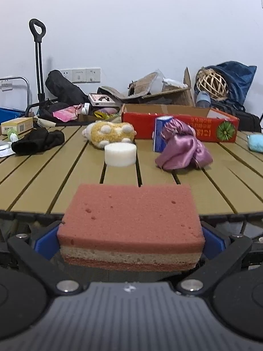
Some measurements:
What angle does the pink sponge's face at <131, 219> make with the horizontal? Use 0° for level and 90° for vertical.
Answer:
7 deg
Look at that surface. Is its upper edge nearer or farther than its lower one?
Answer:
Farther
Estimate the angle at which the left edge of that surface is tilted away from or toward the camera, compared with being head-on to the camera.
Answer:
Away by 2 deg
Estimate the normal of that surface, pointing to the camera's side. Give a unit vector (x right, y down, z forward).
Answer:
x=-0.03, y=-0.85, z=-0.52
